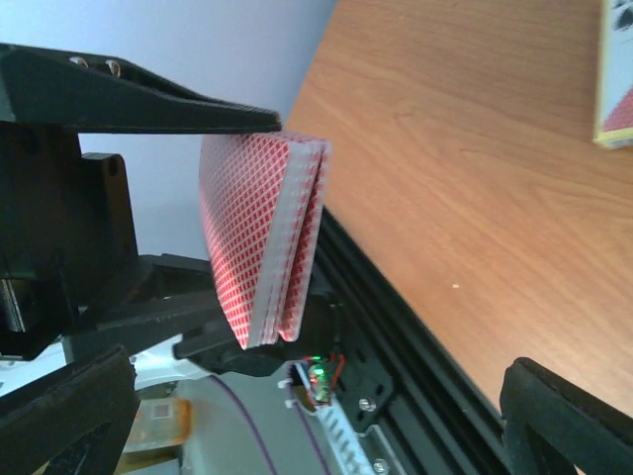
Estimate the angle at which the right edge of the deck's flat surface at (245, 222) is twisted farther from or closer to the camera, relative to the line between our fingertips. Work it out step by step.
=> Normal (right, down, forward): [-0.83, -0.08, -0.55]
Line between the fingertips: [1.00, 0.01, -0.02]
Result: 56° closer
